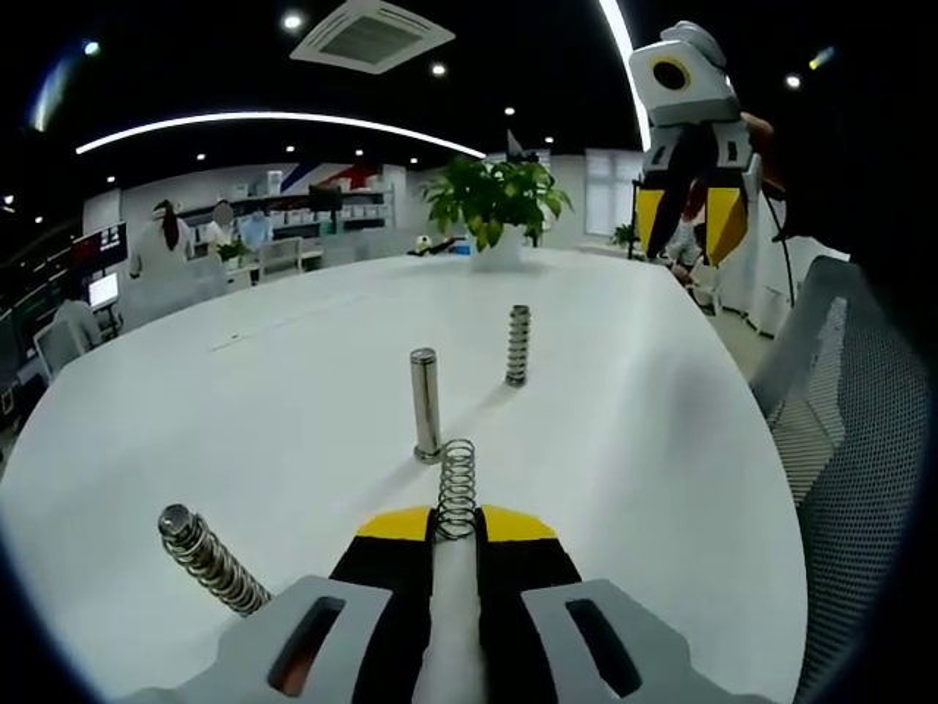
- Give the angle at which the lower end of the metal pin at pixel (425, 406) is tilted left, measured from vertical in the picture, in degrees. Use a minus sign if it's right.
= -4
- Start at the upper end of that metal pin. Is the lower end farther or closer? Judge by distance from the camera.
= Farther
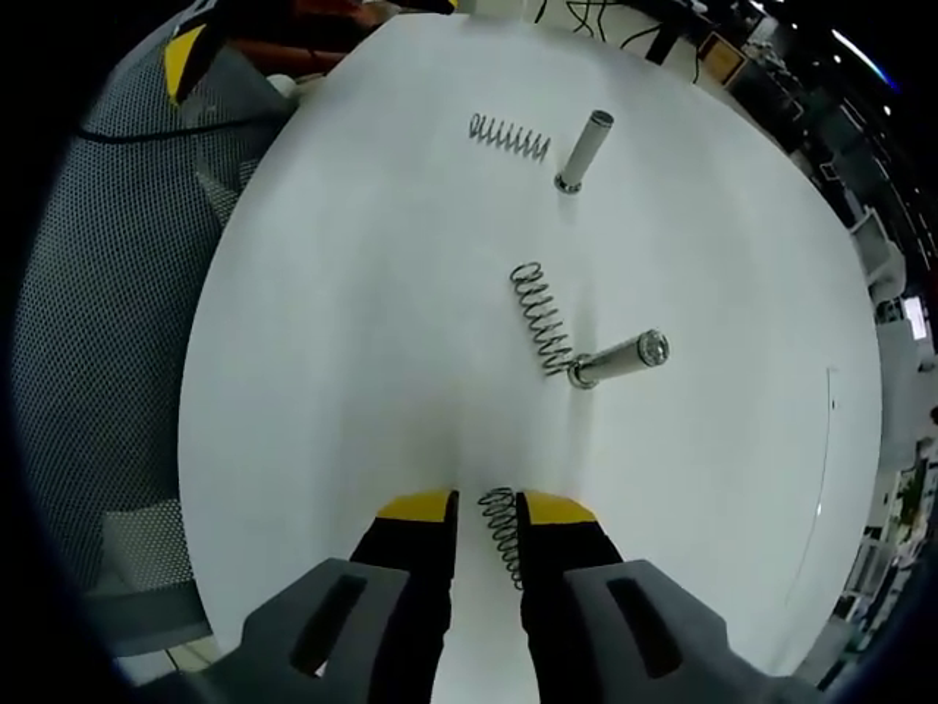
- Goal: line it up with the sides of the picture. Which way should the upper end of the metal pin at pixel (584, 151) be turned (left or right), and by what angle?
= Turn it 28 degrees left
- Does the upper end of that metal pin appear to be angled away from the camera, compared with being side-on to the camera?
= No
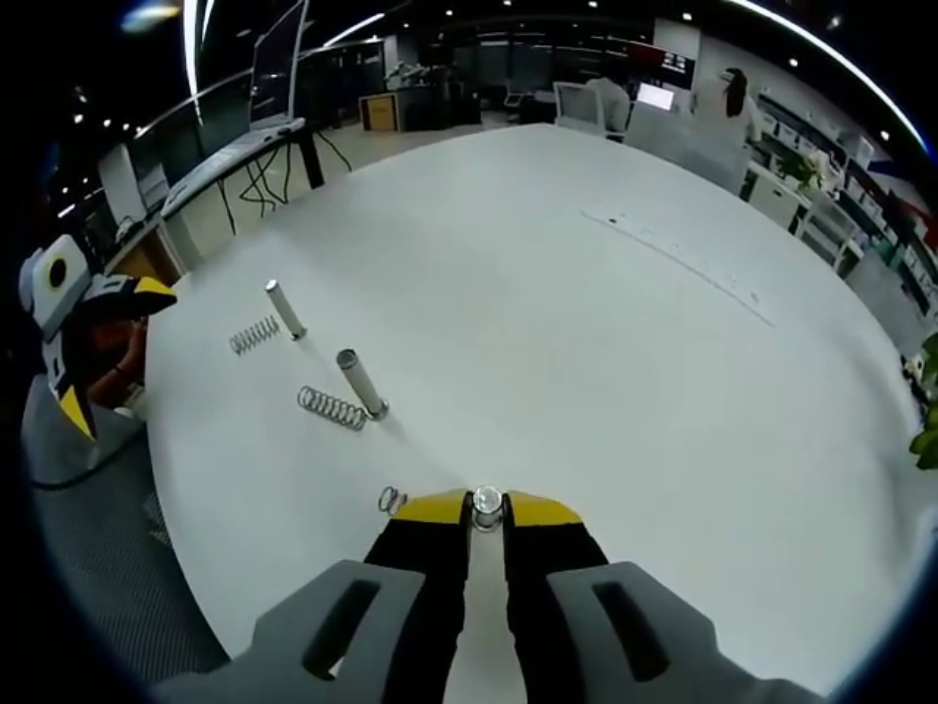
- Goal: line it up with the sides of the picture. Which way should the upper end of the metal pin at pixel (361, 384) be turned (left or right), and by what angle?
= Turn it 32 degrees right
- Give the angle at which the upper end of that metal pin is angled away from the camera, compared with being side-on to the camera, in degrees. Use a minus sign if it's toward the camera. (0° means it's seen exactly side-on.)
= -52
